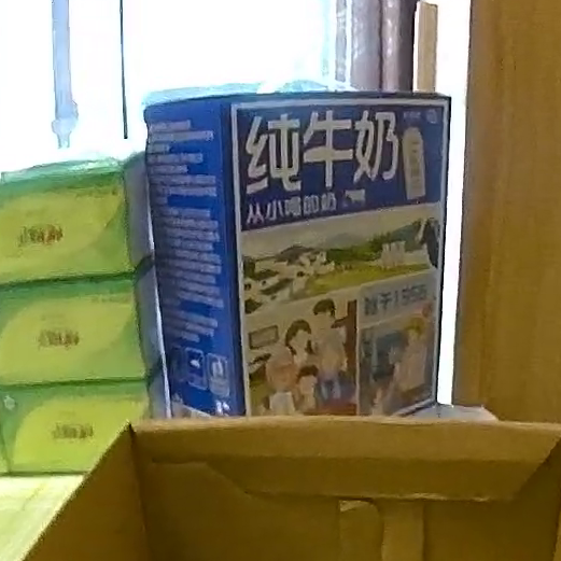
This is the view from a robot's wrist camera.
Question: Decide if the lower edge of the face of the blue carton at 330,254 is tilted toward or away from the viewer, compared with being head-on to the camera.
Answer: Away

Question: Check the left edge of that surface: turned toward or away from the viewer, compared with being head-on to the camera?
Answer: Toward

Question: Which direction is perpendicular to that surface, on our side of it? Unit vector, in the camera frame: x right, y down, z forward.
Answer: (0.66, 0.14, -0.74)

